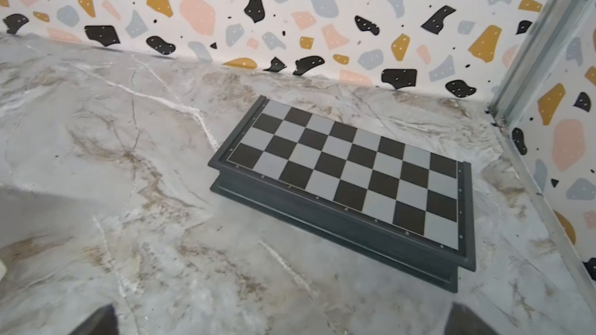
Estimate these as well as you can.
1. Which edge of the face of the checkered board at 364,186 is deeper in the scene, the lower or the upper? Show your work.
Normal (right, down, forward): (0.11, -0.69, -0.71)
Result: The upper edge
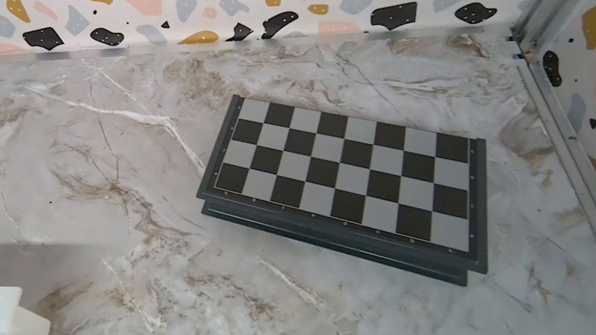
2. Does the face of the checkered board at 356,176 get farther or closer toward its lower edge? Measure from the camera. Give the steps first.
Normal (right, down, forward): (0.07, -0.53, -0.85)
Result: Closer
